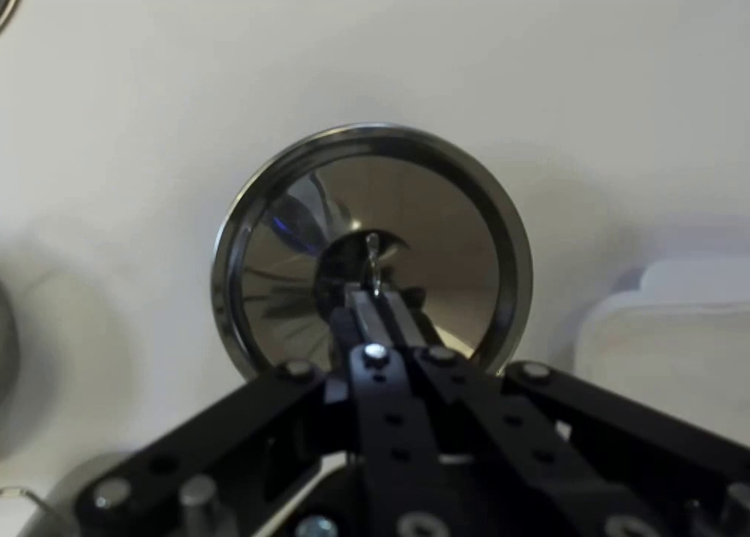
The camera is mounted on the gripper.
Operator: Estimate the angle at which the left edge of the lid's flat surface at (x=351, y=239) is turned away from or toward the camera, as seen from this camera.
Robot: 4 deg toward the camera.
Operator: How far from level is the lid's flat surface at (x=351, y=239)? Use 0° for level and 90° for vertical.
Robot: 4 deg.
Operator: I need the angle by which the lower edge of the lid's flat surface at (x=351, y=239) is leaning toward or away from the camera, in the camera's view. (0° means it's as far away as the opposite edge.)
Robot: 4 deg away from the camera.
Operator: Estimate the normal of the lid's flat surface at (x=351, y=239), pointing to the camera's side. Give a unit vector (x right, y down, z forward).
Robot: x=0.10, y=0.11, z=-0.99
